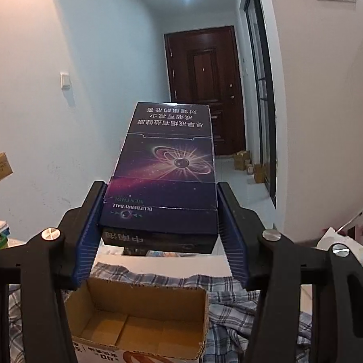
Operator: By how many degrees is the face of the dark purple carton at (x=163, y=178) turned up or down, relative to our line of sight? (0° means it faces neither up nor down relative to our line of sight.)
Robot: up by 40 degrees
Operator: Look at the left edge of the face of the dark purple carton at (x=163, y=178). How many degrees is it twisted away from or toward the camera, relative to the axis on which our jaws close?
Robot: away by 1 degree
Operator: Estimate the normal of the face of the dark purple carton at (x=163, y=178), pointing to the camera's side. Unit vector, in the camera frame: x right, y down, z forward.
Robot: [0.05, -0.63, -0.77]
